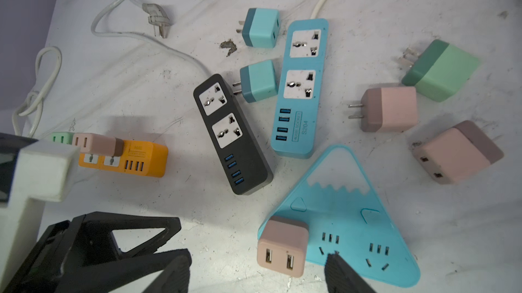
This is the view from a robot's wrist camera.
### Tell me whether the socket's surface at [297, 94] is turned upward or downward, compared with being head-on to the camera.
up

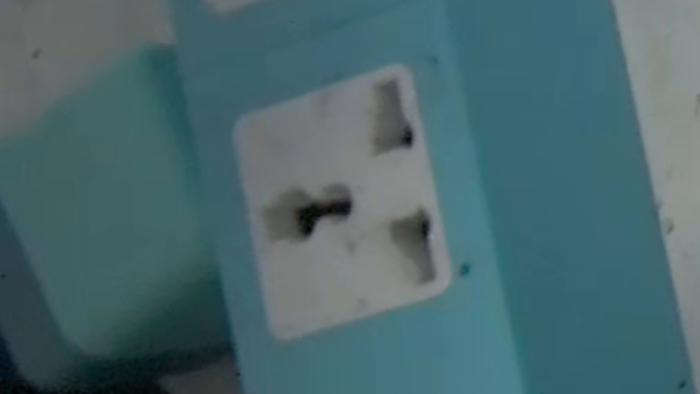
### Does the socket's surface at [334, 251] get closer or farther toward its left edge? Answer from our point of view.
farther

